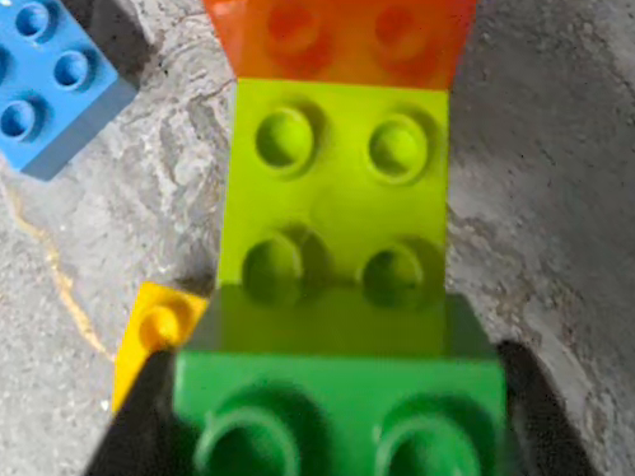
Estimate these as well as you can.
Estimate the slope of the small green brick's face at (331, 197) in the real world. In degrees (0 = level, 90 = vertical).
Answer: 5°
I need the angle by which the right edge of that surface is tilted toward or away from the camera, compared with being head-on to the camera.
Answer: 3° toward the camera
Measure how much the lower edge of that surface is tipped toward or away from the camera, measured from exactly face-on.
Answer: 0°
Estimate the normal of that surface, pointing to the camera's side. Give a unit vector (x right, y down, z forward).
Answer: [-0.06, 0.04, -1.00]
